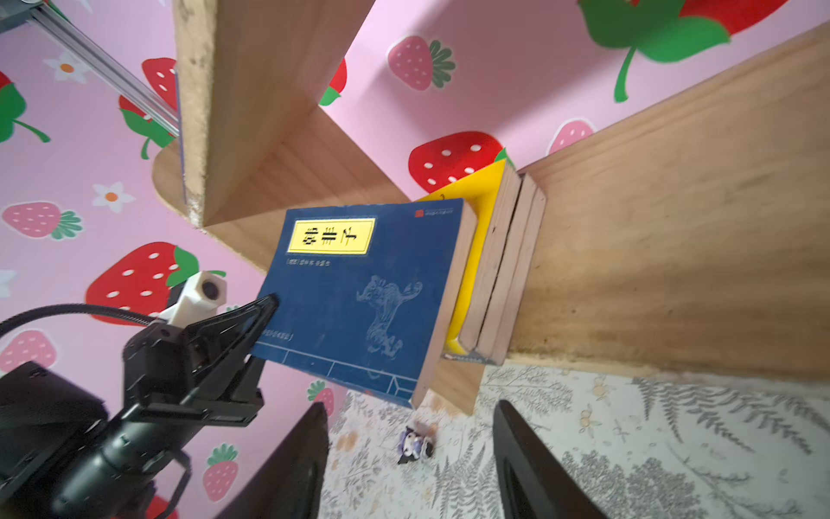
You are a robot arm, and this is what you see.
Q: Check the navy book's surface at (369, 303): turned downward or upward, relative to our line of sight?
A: Upward
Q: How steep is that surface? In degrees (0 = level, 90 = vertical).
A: 25°
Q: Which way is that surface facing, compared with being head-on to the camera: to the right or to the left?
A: To the left
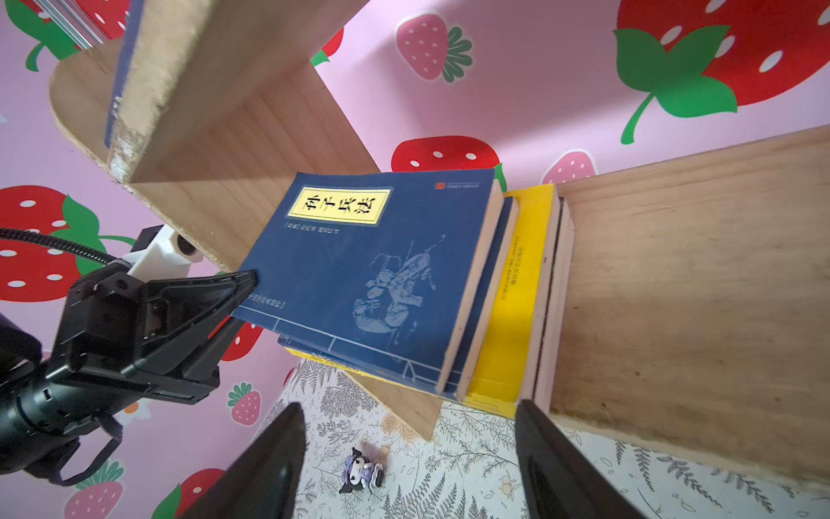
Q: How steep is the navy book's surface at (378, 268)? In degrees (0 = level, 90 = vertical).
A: 19°
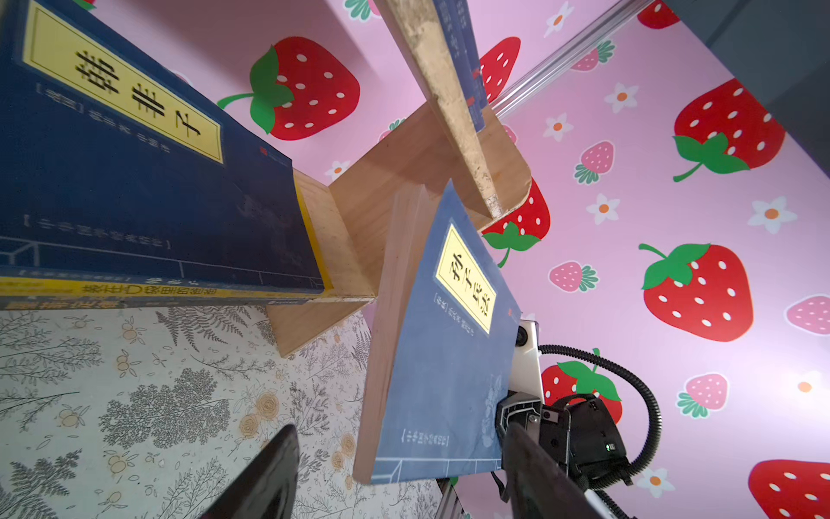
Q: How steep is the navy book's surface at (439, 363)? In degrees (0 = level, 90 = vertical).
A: 35°
